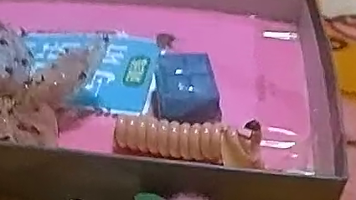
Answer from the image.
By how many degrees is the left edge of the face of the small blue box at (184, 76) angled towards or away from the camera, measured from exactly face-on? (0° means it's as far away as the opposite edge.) 5° towards the camera
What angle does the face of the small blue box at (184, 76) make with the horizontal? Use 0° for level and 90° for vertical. 4°
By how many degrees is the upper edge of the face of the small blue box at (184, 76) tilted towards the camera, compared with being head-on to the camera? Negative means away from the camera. -52
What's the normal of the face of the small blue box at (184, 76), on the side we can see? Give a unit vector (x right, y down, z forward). (0.05, -0.76, -0.65)
